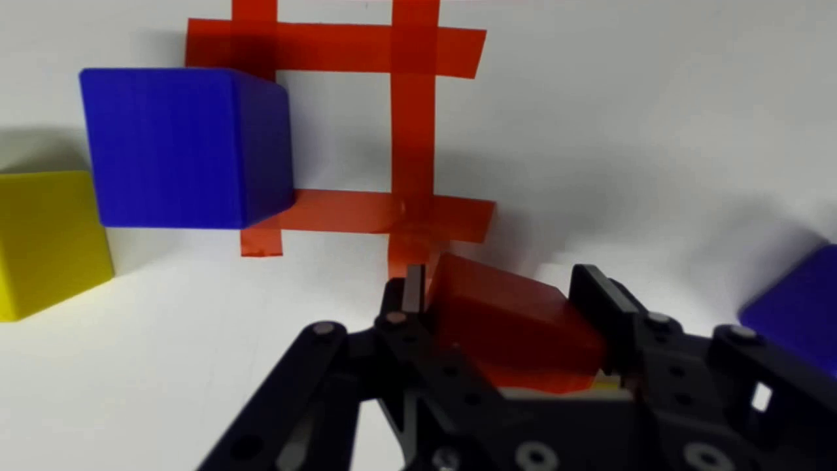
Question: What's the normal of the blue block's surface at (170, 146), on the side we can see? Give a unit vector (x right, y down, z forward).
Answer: (-0.04, 0.22, -0.97)

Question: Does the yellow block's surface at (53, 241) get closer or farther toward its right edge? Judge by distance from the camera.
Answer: farther

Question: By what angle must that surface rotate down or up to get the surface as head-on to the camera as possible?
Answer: turn it 5° down

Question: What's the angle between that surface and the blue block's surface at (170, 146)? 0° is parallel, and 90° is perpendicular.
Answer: 89°

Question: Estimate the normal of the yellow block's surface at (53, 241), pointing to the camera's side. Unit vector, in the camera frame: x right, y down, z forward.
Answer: (1.00, -0.06, -0.05)

